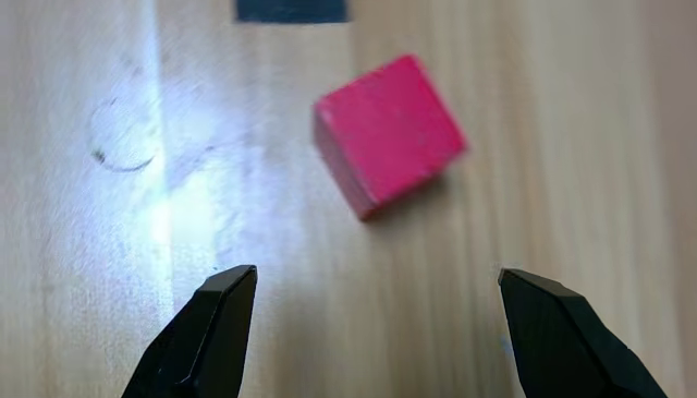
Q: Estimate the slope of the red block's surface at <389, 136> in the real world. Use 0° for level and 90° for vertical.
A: 2 degrees.
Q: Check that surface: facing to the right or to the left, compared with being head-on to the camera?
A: To the right.
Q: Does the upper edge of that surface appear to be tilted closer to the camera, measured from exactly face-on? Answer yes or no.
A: No.
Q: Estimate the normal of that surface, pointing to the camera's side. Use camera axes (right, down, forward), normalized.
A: x=0.09, y=-0.21, z=-0.97
